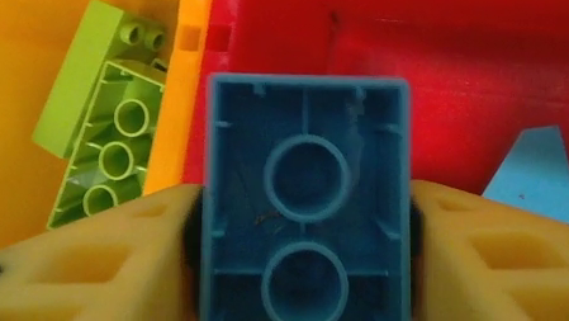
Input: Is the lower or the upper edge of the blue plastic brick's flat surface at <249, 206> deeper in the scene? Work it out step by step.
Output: Normal (right, down, forward): [0.00, 0.12, -0.99]
Result: Lower
